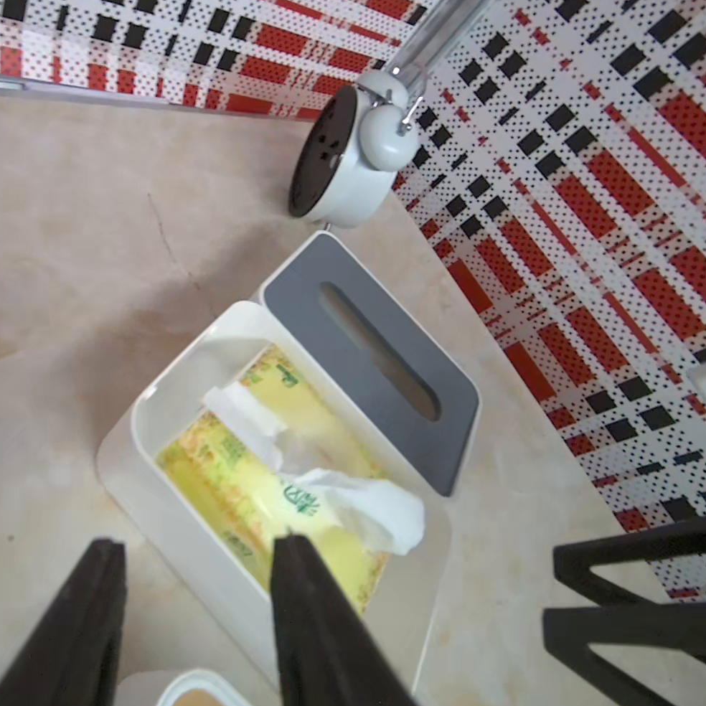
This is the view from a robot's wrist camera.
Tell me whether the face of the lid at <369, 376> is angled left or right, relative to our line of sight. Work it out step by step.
Normal (right, down, forward): x=0.66, y=-0.44, z=-0.60
Result: Right

